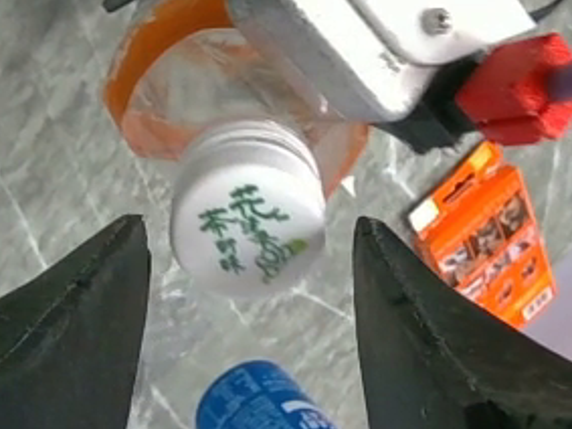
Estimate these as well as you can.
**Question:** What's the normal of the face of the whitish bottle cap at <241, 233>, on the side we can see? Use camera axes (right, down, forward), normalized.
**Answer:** (0.07, 0.47, -0.88)

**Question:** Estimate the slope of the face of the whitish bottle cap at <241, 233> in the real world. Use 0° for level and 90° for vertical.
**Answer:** 28°

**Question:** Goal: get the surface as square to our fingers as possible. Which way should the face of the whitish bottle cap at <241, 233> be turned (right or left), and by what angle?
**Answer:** turn it left by 5°

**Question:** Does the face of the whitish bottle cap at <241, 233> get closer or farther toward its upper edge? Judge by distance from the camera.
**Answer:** closer

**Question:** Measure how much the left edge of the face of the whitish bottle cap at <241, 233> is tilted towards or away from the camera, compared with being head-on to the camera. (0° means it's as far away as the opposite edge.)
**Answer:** towards by 1°

